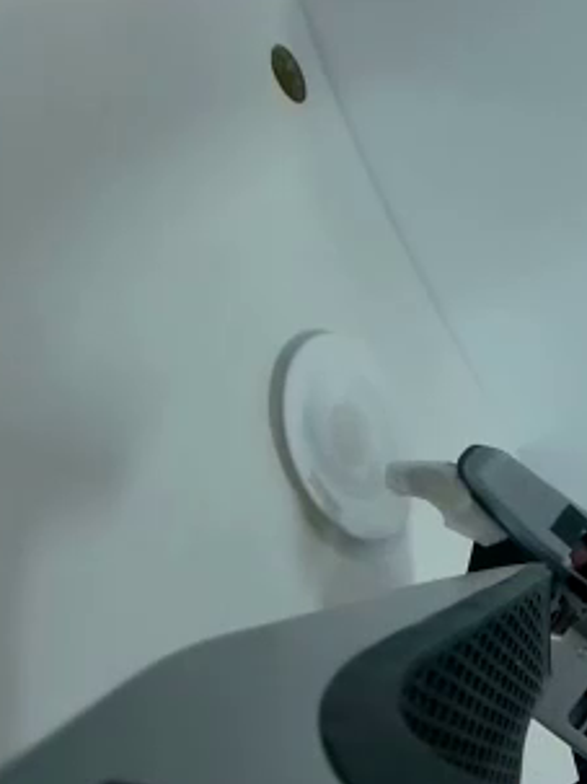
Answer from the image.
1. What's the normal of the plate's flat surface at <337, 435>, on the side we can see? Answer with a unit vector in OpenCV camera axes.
[0.73, -0.25, -0.64]
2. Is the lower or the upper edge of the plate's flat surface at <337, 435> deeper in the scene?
Upper
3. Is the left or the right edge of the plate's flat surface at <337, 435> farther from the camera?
Right
